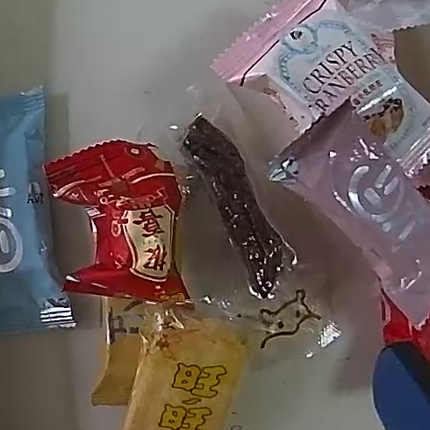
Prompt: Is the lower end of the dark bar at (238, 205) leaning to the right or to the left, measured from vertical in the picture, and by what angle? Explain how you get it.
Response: Ends: lower (283, 292); upper (191, 118)
Result: 28° right

